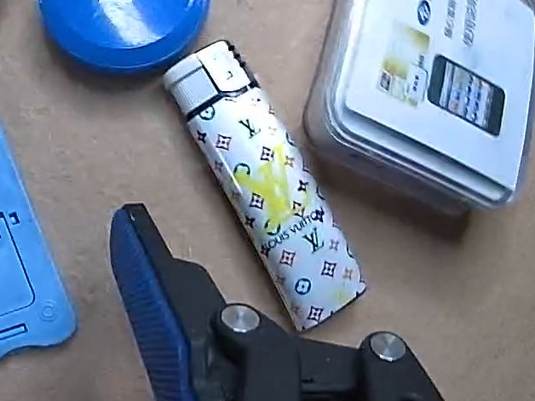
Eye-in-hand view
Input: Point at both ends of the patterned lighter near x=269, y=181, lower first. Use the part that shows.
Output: x=335, y=314 and x=193, y=52
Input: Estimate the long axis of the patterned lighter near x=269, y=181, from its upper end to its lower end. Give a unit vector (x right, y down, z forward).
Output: (0.50, 0.87, 0.07)
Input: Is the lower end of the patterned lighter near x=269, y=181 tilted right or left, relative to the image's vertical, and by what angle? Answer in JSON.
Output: {"direction": "right", "degrees": 28}
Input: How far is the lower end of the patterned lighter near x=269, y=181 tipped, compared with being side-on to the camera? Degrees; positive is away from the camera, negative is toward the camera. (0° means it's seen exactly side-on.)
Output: 3
